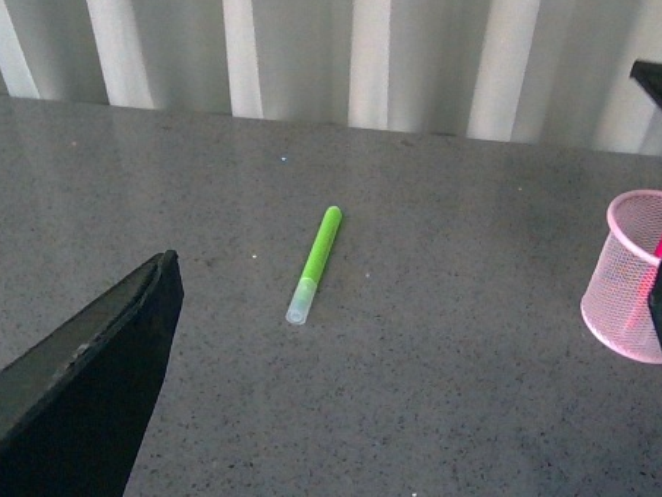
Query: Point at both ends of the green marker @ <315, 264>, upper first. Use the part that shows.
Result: <336, 206> and <293, 324>
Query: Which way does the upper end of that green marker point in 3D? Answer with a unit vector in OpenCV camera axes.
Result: [0.23, -0.66, 0.72]
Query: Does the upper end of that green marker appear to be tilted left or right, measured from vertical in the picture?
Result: Right
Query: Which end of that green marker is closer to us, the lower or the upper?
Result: Lower
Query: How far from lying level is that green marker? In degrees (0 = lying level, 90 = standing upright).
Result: 2 degrees
